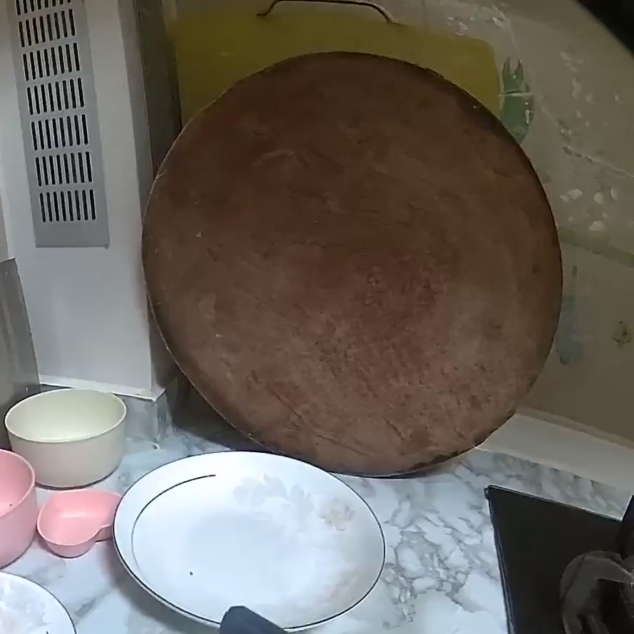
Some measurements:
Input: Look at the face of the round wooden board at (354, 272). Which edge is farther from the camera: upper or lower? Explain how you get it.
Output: Normal (right, down, forward): (0.02, 0.33, -0.95)
Result: The lower edge.
